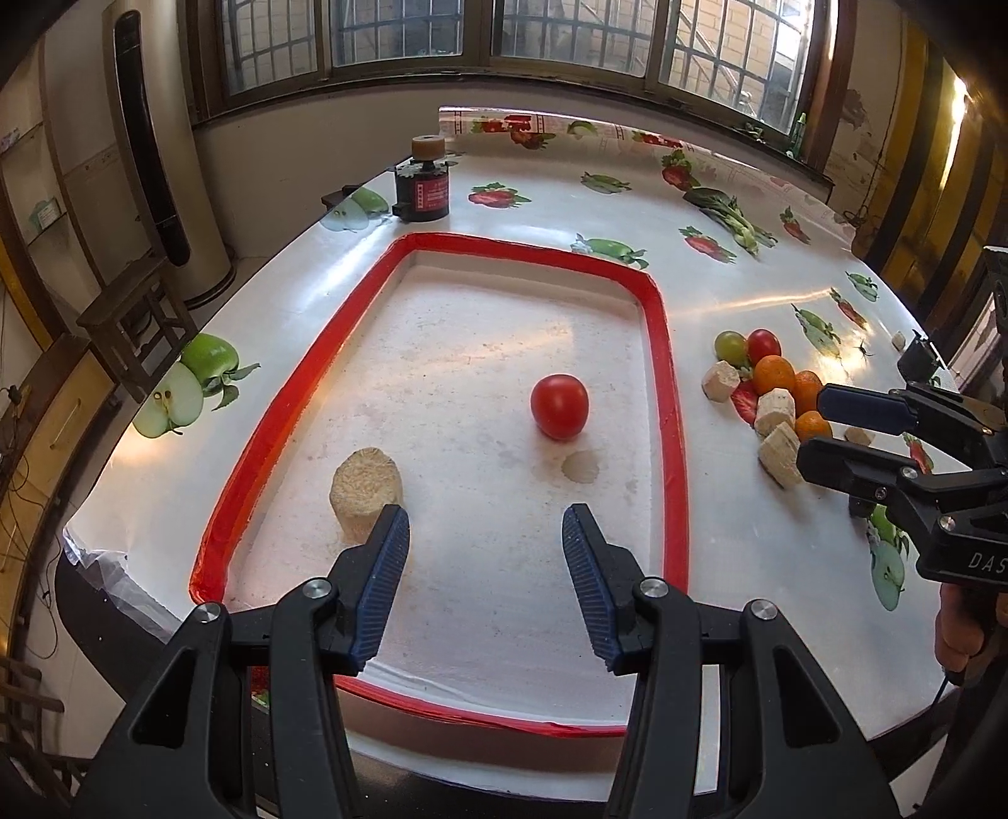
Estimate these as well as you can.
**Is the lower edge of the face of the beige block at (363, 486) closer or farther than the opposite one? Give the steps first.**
Normal (right, down, forward): (0.02, -0.58, -0.81)
Result: closer

